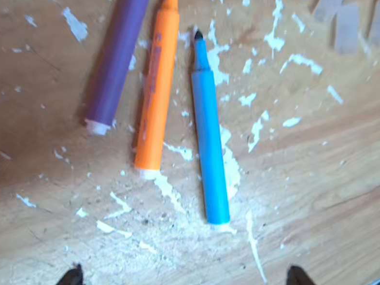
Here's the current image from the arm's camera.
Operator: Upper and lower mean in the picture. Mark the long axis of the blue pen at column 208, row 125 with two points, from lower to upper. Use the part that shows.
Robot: column 218, row 225 and column 197, row 30
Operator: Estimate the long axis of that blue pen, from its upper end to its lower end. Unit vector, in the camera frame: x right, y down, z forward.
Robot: (0.11, 0.99, 0.10)
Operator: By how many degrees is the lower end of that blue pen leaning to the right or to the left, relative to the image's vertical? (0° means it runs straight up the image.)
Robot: 6 degrees to the right
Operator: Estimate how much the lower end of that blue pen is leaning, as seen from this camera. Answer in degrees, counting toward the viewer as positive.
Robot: -4
